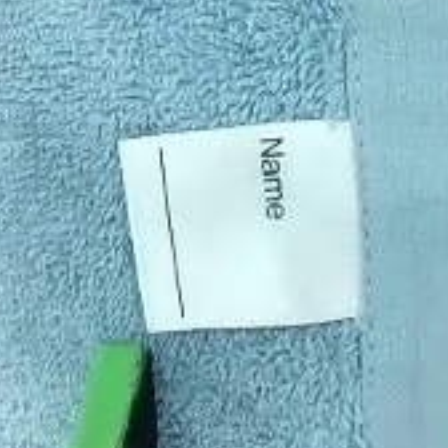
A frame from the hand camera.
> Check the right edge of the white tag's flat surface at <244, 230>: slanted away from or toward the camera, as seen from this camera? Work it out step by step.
Normal (right, down, forward): (-0.23, 0.29, -0.93)
Result: toward the camera
